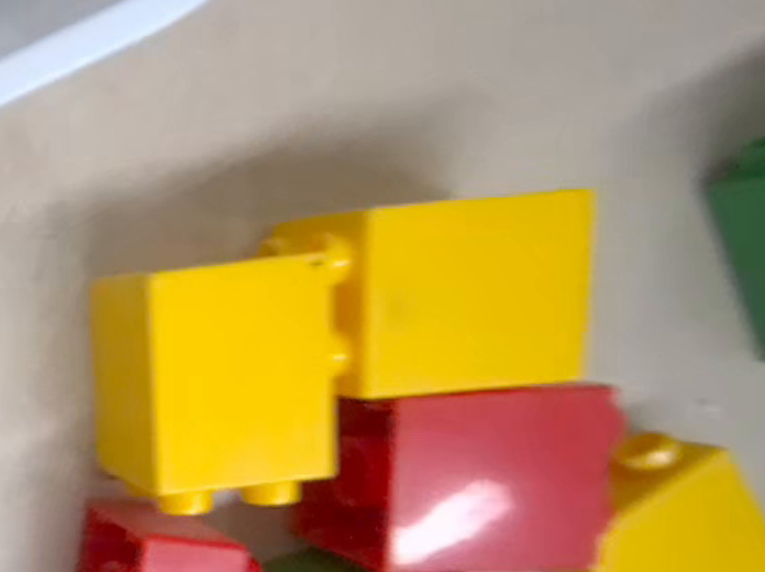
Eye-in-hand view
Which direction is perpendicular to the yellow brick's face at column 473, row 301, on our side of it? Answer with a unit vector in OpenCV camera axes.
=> [0.54, 0.02, -0.84]
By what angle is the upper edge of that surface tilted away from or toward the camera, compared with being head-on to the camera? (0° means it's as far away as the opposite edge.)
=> 3° toward
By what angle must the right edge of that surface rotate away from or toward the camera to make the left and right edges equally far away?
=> turn it 37° toward the camera
